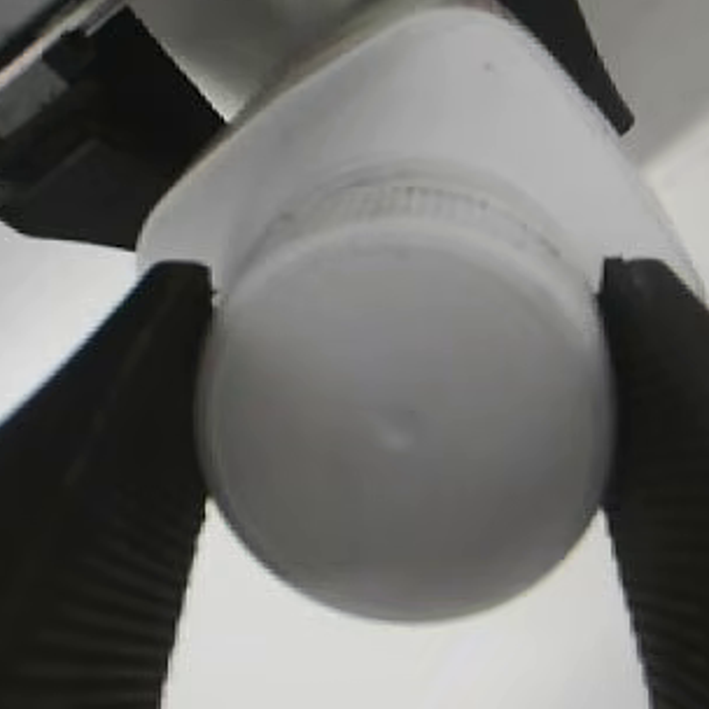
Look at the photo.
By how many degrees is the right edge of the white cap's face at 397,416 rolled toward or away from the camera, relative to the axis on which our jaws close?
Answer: 2 deg toward.
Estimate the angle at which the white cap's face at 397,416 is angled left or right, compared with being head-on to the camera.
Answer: 1 deg left.
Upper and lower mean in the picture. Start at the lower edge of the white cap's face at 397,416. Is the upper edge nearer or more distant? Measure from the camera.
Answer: Nearer.
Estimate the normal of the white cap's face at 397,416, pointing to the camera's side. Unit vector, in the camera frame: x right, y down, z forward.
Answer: (-0.05, 0.40, -0.91)
